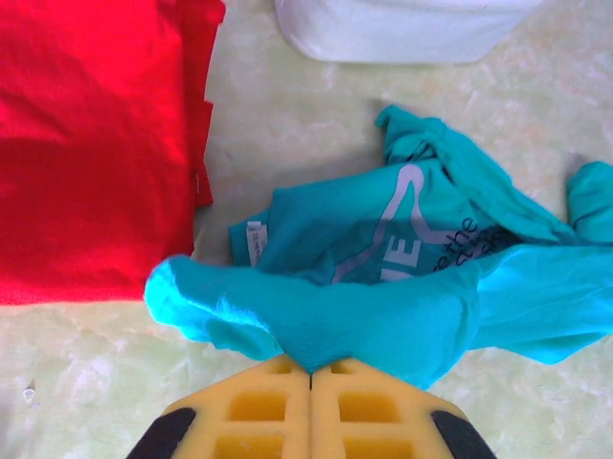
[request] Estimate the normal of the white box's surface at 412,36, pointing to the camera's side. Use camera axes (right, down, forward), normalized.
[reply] x=0.12, y=0.98, z=-0.13
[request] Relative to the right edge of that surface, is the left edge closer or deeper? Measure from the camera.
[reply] Closer.
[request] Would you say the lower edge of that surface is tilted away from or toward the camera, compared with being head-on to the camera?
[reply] Away from the camera.
